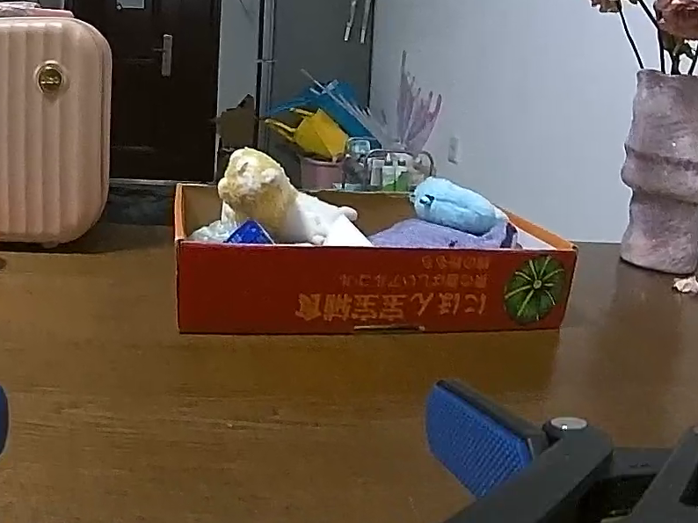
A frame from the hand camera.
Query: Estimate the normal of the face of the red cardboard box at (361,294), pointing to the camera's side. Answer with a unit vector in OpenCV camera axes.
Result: [0.24, 0.34, -0.91]
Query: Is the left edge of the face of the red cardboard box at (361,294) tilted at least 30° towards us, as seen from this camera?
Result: no
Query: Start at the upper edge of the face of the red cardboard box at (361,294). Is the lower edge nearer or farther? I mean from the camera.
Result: farther
